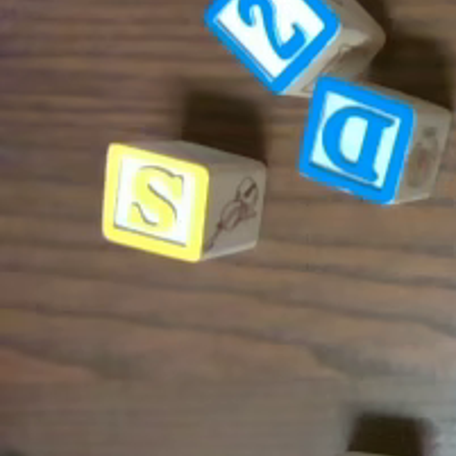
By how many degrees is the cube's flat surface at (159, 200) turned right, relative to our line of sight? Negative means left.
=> -37
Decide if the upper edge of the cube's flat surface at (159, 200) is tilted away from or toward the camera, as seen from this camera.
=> toward the camera
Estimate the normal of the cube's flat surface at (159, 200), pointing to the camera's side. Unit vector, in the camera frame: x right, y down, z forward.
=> [-0.55, 0.15, -0.82]
